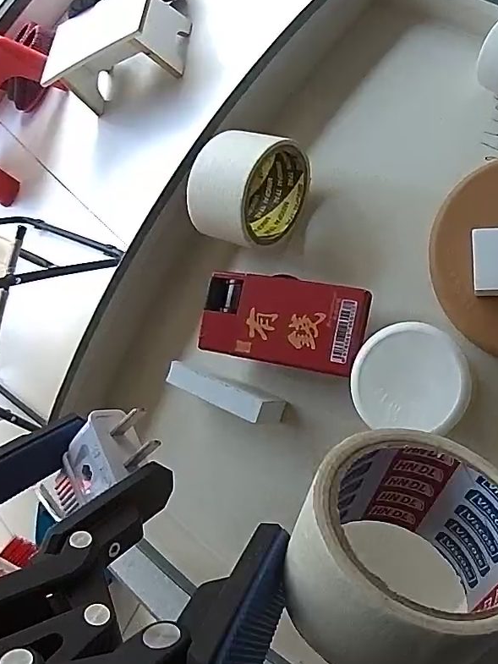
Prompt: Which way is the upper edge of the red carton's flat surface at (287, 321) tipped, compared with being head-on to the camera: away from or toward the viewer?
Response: away from the viewer

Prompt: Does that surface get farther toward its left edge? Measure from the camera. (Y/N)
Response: Y

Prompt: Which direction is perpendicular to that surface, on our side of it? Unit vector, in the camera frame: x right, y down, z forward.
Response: [-0.43, -0.12, -0.89]

